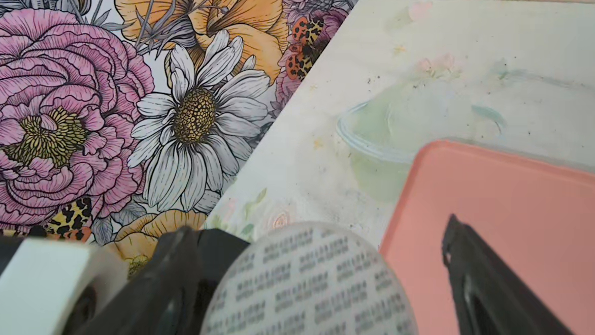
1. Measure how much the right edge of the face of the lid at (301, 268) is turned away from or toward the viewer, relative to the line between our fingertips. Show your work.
Normal (right, down, forward): (-0.07, -0.51, -0.85)
Line between the fingertips: (1.00, 0.02, -0.08)
Result: 1° toward the viewer
